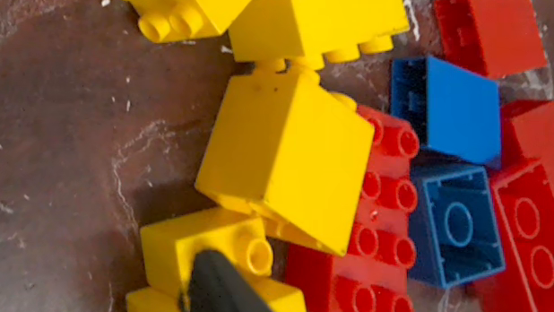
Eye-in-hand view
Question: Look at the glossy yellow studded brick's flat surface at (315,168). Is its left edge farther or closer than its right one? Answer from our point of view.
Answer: closer

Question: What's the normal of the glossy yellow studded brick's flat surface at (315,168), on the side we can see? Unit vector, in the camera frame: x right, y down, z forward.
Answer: (0.68, 0.04, -0.73)

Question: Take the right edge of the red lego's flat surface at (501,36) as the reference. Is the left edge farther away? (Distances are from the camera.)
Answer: no

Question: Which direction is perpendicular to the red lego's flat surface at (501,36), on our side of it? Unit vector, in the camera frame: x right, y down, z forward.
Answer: (0.69, 0.04, -0.73)

